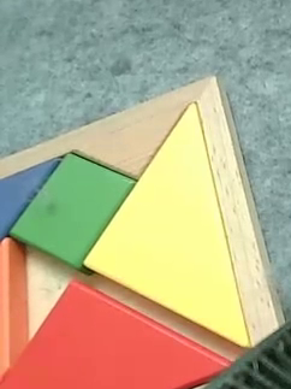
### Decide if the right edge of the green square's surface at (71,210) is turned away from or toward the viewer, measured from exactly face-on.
Toward.

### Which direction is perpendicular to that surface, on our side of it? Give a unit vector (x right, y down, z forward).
(-0.54, -0.42, -0.73)

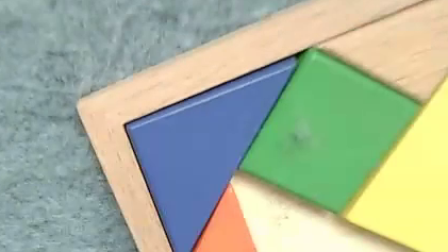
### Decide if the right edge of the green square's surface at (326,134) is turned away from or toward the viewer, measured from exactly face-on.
Away.

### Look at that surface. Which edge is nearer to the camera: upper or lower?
The upper edge.

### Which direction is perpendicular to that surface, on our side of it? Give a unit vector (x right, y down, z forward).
(0.16, 0.28, -0.95)

